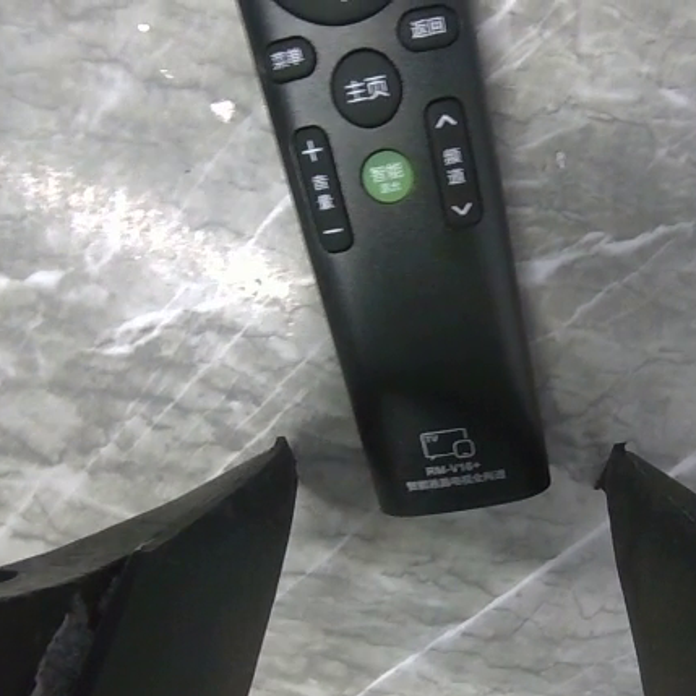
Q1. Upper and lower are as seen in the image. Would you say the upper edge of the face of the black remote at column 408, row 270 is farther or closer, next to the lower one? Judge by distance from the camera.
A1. Closer.

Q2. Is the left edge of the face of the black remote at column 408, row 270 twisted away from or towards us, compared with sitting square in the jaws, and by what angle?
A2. Away from us by 2°.

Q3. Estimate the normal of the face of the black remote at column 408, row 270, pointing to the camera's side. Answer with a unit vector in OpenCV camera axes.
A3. x=-0.22, y=0.34, z=-0.91

